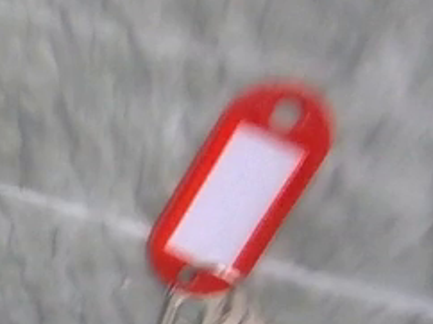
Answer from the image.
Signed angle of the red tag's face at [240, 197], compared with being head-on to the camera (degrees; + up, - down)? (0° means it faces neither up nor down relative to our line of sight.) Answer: -3
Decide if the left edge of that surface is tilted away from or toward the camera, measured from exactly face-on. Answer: Toward
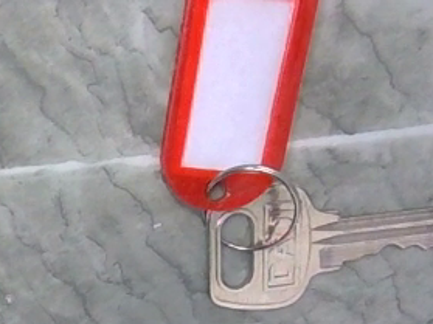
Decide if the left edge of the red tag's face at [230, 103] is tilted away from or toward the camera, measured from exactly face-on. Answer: Toward
